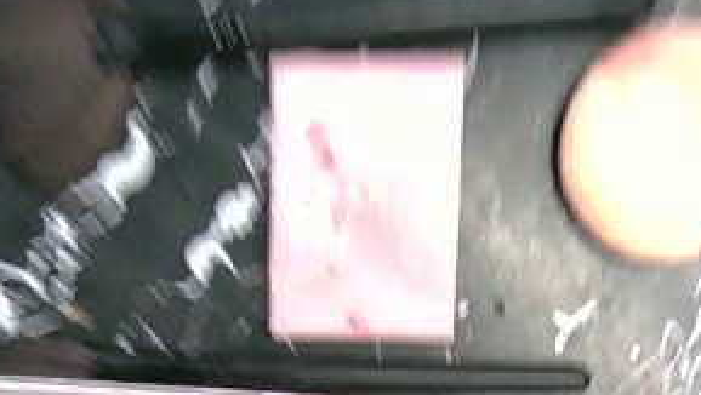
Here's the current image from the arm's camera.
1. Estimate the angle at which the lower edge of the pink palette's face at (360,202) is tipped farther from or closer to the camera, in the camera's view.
Closer to the camera by 7°.
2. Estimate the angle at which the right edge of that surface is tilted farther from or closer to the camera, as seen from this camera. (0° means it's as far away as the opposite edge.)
0°.
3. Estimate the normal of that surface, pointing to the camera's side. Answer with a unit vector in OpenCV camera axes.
x=-0.01, y=-0.13, z=-0.99
